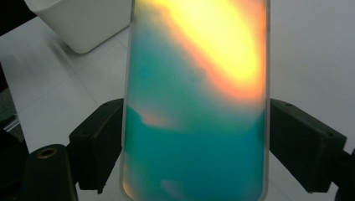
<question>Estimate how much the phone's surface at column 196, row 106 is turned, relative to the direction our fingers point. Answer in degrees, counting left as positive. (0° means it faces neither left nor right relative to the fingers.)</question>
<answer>-1</answer>
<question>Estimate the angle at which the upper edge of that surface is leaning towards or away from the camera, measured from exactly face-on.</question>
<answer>0 degrees</answer>
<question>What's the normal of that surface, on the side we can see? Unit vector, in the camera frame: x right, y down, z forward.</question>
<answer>(0.02, -0.04, -1.00)</answer>
